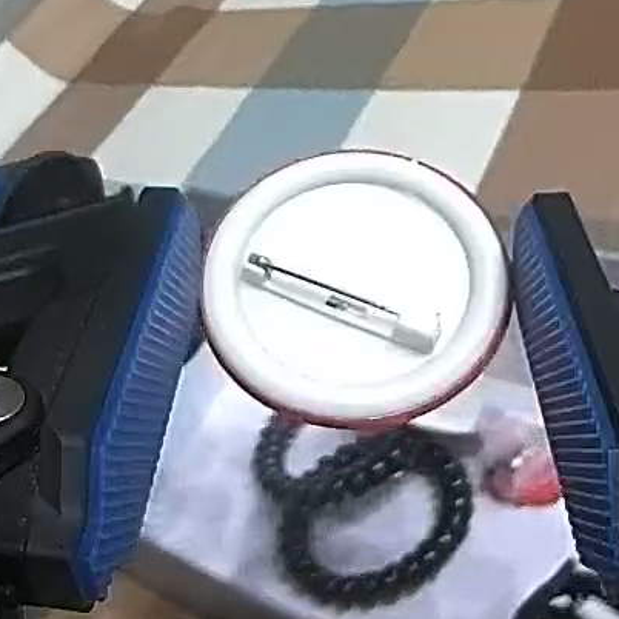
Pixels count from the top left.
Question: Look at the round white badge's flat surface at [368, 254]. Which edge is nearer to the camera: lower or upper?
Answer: the lower edge

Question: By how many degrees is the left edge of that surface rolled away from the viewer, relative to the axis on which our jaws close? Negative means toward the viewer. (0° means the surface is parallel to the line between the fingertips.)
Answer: 5

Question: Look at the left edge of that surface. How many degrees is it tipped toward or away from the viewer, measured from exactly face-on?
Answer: away from the viewer by 4°

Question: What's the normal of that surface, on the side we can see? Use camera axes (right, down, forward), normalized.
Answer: (-0.12, -0.37, -0.92)

